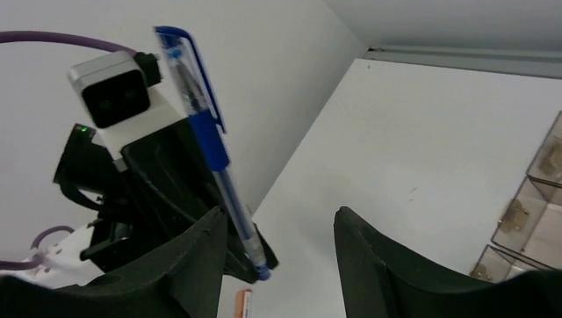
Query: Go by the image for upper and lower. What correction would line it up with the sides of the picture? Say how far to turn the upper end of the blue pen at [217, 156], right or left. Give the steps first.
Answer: Ends: upper [169, 23]; lower [263, 280]
Result: turn it right by 20°
